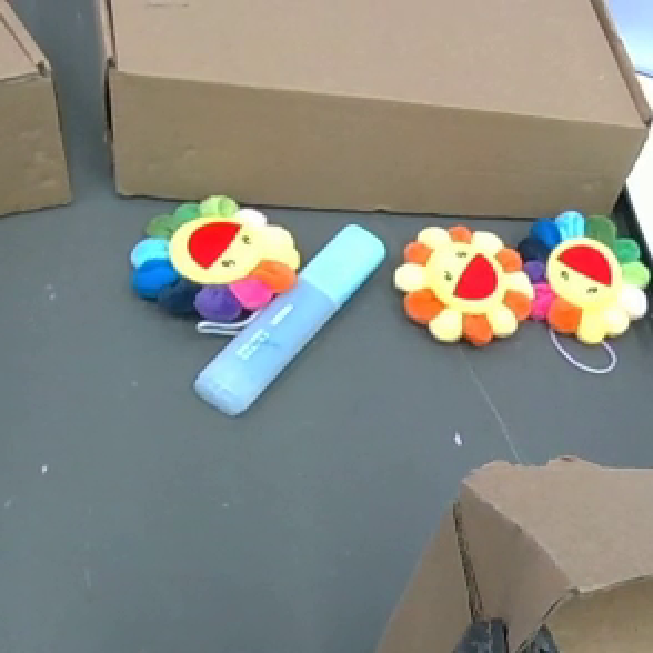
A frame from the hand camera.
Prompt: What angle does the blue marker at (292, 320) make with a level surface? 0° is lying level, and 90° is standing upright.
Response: 2 degrees

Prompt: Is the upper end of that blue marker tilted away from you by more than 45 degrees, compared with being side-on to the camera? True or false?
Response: false

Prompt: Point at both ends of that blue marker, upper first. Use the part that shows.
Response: (374, 234) and (211, 406)

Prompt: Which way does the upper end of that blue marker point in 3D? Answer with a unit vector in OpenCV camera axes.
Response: [0.56, -0.61, 0.56]

